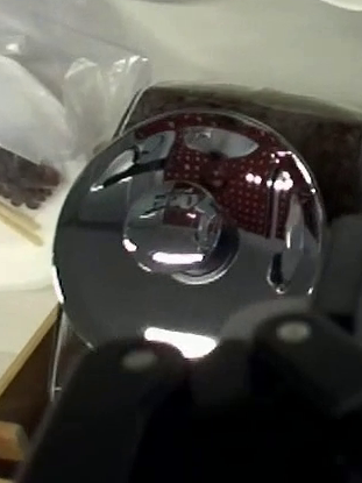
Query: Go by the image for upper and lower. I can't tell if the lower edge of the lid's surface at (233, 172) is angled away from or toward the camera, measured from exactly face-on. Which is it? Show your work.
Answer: Normal (right, down, forward): [-0.22, -0.15, -0.96]
Result: toward the camera
